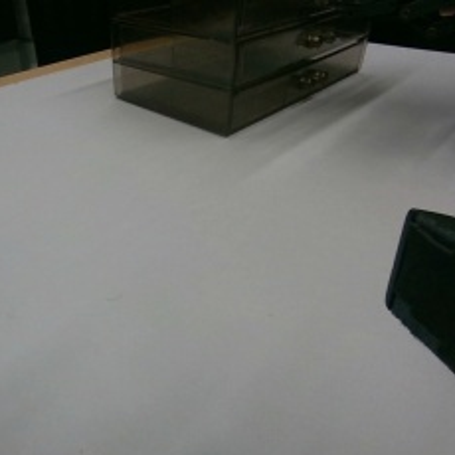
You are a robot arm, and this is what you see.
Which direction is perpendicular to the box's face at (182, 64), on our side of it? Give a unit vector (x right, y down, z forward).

x=-0.58, y=0.42, z=-0.69

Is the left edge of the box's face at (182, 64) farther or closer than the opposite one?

farther

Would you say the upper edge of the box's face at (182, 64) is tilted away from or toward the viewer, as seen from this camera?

toward

